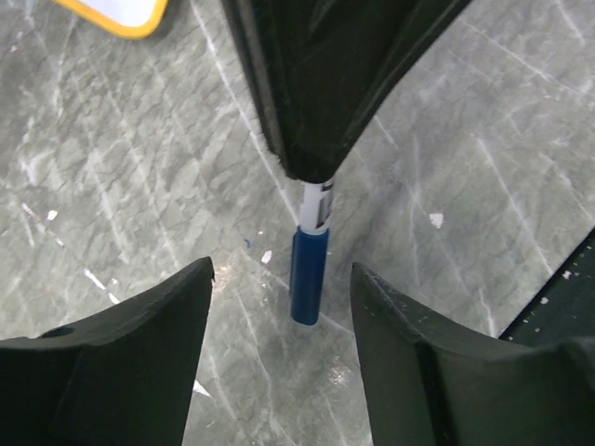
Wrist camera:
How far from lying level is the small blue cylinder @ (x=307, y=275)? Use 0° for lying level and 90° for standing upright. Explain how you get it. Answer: Ends: lower (x=303, y=324); upper (x=311, y=228)
Axis, upper to lower (right, down, forward): [-0.05, 0.85, 0.52]
Up: [-0.04, -0.12, -0.99]
Result: 38°
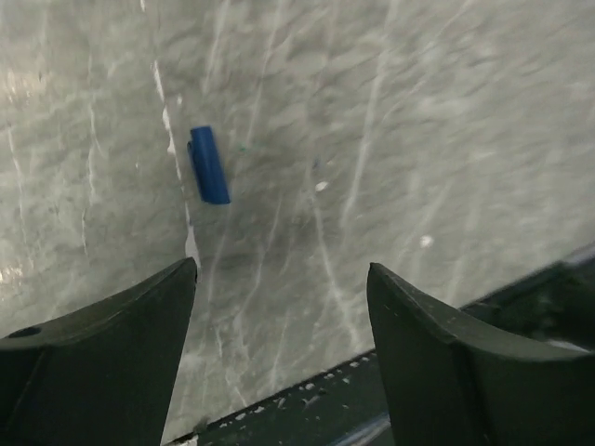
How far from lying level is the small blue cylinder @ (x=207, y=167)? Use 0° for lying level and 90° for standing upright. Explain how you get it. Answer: Ends: lower (x=217, y=206); upper (x=197, y=127)
Axis, upper to lower (right, down, forward): [0.18, 0.95, 0.27]
Up: [0.45, 0.19, -0.87]
Result: 1°
